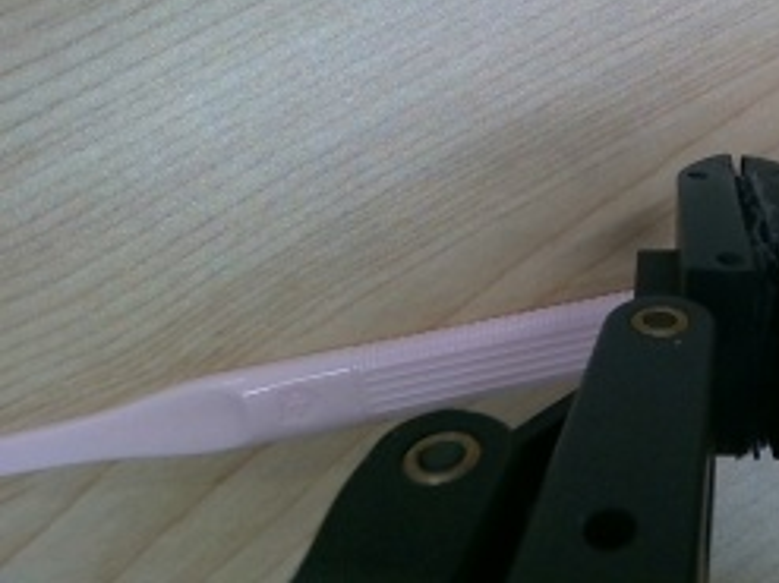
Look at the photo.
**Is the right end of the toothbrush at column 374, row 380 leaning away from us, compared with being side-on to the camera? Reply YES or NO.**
NO

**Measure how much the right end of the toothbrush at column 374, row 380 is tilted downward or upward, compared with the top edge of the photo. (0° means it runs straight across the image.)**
12° up

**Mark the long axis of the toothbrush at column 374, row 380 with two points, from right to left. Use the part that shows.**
column 635, row 323 and column 1, row 461

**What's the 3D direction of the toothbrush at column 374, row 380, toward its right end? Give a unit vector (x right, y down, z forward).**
(0.95, -0.18, -0.24)

